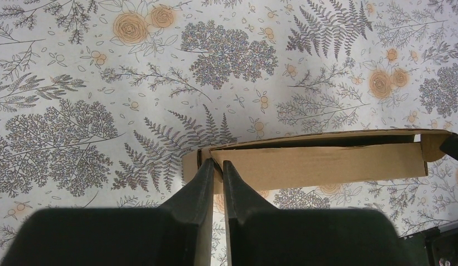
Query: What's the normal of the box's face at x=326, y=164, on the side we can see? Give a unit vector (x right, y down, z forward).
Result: x=0.25, y=-0.01, z=-0.97
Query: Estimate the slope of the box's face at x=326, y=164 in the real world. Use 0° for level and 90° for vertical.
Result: 3°
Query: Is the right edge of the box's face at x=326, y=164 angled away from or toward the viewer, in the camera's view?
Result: away from the viewer
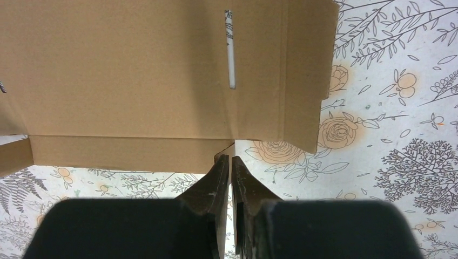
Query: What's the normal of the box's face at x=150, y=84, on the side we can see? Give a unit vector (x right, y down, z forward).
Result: x=-0.17, y=0.41, z=-0.90
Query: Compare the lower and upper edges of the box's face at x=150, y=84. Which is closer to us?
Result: the upper edge
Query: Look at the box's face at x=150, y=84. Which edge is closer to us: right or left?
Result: the right edge
